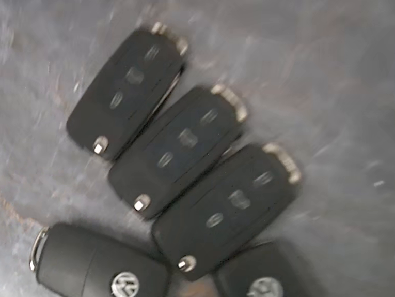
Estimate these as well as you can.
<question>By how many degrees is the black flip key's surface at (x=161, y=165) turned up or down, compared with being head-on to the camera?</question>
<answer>up by 15°</answer>
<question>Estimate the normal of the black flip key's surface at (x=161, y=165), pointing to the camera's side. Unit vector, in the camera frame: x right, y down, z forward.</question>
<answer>(0.09, -0.30, -0.95)</answer>
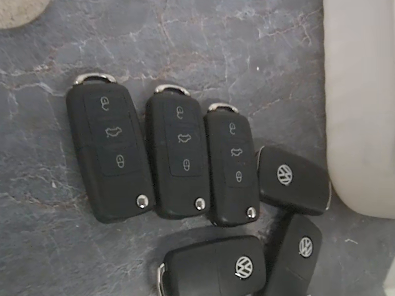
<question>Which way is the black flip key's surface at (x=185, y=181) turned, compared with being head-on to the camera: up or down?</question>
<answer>up</answer>
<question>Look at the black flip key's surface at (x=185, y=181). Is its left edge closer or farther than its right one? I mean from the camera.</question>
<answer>closer</answer>
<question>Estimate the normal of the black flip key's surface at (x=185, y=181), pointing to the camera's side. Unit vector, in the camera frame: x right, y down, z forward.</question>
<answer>(0.49, -0.22, -0.85)</answer>
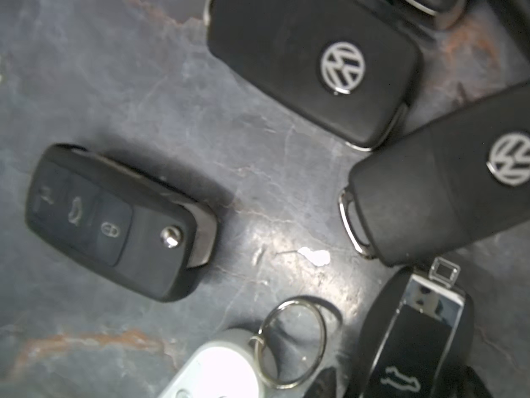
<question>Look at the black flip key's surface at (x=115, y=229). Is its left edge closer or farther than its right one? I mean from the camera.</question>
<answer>farther</answer>
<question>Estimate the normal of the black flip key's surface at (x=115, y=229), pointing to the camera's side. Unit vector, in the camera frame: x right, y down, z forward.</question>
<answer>(-0.51, 0.00, -0.86)</answer>
